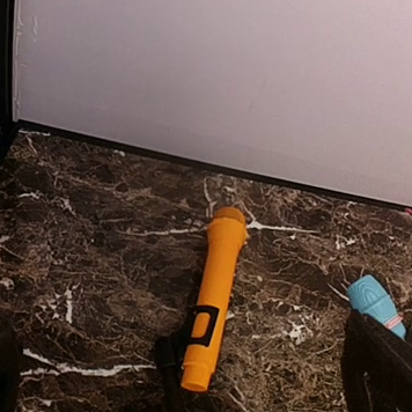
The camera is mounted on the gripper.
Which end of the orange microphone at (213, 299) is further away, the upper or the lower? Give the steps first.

Ends: upper (229, 207); lower (195, 391)
Axis, lower to upper (right, down, forward): x=0.15, y=-0.70, z=0.70
Result: Upper.

